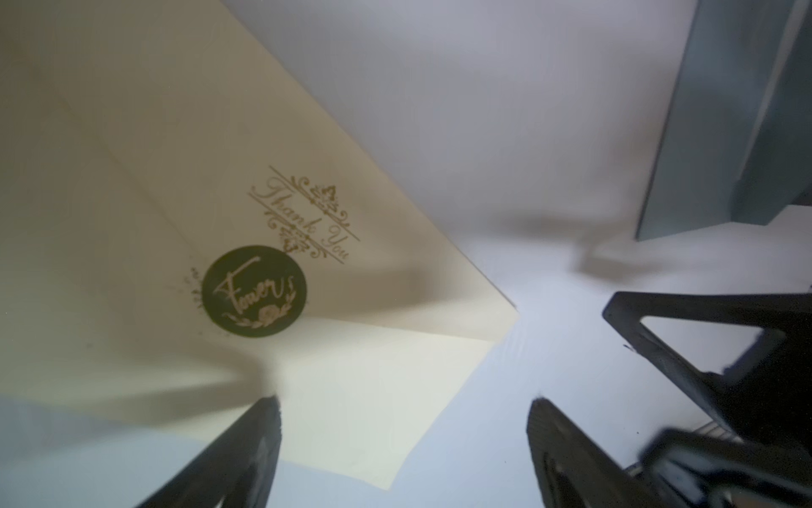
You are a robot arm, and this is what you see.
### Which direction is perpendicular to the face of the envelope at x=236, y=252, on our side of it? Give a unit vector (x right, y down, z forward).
[0.38, 0.34, -0.86]

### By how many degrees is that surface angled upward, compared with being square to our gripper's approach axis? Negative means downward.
5

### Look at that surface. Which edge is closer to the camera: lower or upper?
Upper.

